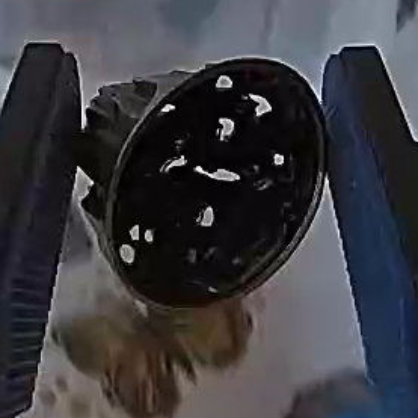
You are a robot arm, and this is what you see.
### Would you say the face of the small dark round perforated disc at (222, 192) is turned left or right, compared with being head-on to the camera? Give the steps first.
Normal (right, down, forward): x=0.35, y=0.35, z=-0.87
Result: Right.

